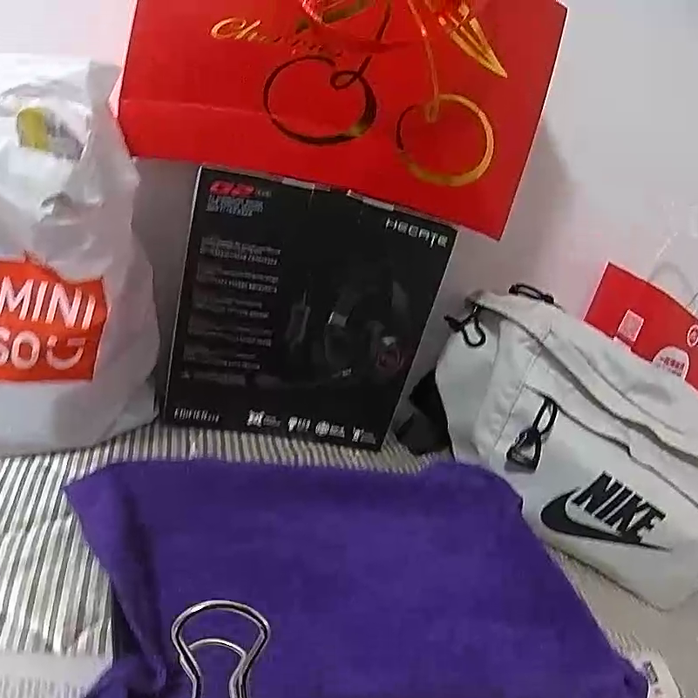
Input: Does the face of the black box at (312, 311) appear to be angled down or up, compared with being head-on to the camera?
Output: down
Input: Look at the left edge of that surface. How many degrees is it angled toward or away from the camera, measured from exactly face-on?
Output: toward by 12°
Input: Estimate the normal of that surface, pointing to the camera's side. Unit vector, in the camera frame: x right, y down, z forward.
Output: (0.25, 0.38, -0.89)
